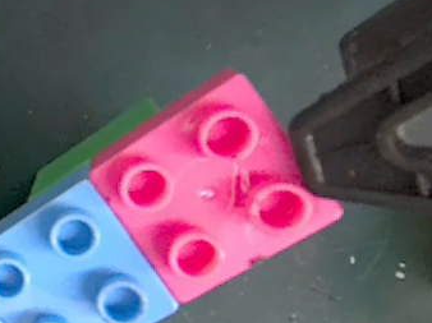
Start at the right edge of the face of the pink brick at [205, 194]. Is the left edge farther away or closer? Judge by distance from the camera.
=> Closer
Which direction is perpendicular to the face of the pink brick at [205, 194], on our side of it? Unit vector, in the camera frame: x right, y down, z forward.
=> x=0.35, y=0.01, z=-0.94
